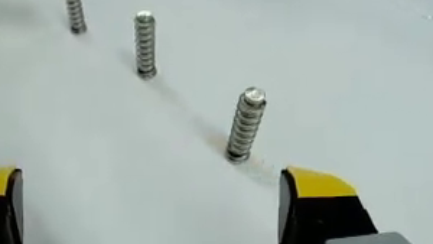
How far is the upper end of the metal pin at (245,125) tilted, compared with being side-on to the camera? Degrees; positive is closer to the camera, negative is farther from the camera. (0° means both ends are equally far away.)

50

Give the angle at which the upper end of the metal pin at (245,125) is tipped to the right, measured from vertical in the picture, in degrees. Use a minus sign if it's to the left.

17

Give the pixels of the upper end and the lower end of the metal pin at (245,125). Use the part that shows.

(256,87) and (233,162)

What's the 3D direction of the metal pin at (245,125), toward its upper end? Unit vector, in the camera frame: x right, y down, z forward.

[0.12, -0.64, -0.76]

